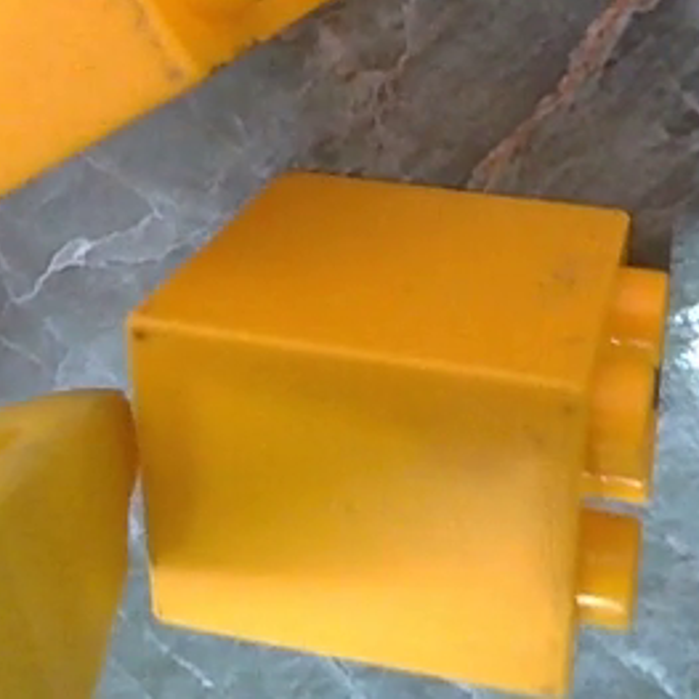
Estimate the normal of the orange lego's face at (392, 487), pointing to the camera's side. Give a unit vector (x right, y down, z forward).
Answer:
[-0.31, 0.54, -0.78]
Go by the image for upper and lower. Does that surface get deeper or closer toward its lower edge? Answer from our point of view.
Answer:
deeper
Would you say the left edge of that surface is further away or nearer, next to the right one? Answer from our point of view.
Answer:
further away
